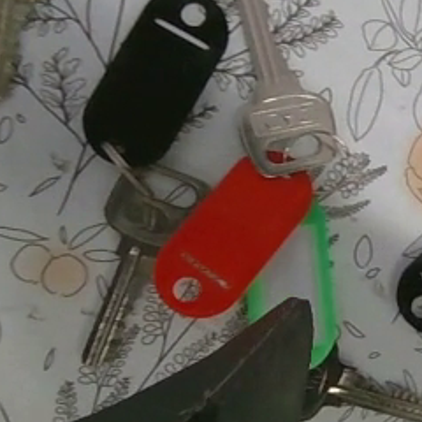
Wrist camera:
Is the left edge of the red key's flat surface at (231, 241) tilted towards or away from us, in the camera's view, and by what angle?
0 deg.
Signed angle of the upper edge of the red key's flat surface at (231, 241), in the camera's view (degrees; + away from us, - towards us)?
10
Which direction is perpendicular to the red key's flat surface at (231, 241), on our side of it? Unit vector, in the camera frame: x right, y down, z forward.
(-0.03, -0.21, -0.98)
